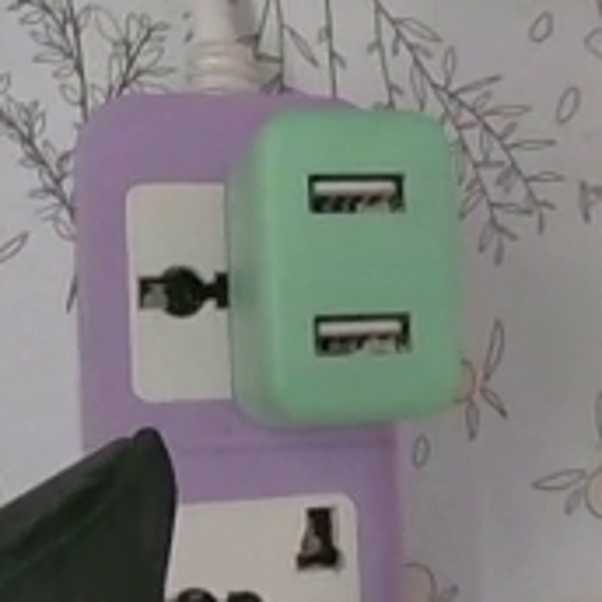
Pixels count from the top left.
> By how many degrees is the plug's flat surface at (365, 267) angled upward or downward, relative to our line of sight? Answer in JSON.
{"direction": "up", "degrees": 5}
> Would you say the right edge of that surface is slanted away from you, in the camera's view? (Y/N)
Y
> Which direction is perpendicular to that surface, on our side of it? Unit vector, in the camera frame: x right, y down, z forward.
[0.12, -0.07, -0.99]
